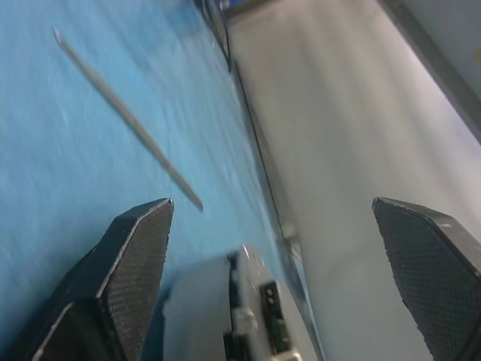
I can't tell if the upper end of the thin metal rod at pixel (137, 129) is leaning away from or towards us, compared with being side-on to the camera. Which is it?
Towards.
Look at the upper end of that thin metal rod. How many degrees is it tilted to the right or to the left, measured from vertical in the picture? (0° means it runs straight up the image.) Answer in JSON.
{"direction": "left", "degrees": 40}
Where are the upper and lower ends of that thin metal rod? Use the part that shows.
(54, 28) and (204, 209)
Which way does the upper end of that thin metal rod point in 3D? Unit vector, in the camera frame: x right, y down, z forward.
[-0.32, -0.57, -0.76]
